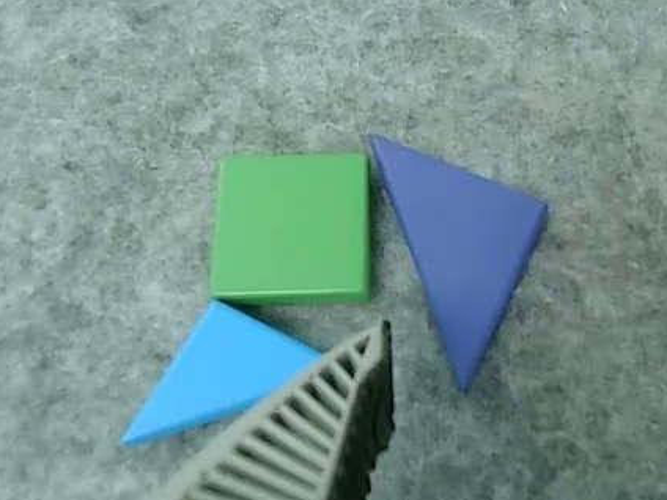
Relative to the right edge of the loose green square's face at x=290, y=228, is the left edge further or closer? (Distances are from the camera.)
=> Further.
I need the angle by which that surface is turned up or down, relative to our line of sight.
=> Up by 23 degrees.
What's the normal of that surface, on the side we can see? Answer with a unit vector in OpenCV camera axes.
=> x=-0.13, y=-0.36, z=-0.92
